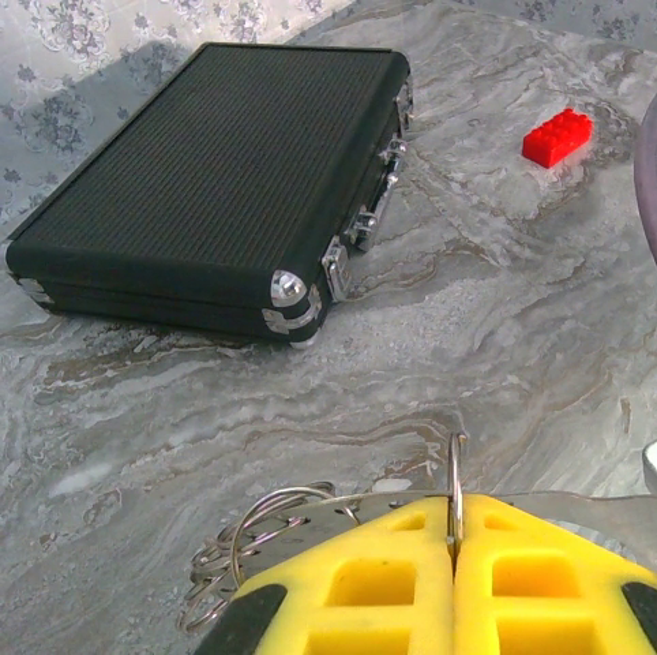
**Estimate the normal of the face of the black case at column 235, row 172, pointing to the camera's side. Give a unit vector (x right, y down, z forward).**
[-0.19, -0.62, -0.76]

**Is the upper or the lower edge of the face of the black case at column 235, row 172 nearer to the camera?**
Lower

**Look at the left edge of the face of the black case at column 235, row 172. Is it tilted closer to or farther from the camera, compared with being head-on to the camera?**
Farther

